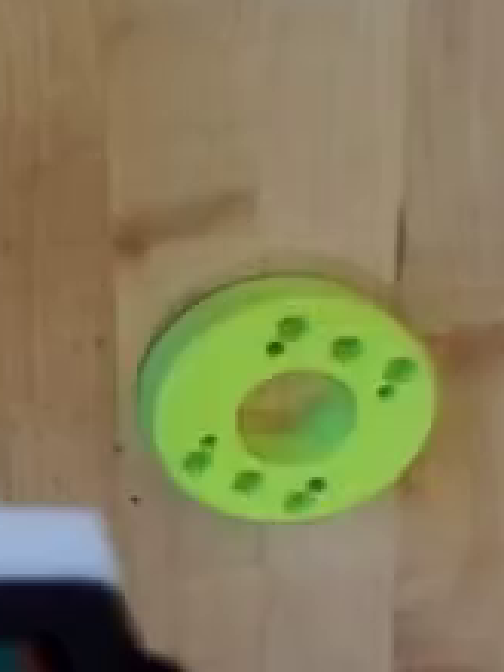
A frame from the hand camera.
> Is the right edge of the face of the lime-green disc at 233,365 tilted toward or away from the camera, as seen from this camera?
away
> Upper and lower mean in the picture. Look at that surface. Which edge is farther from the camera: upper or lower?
lower
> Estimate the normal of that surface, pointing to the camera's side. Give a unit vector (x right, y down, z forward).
x=0.39, y=0.47, z=-0.79
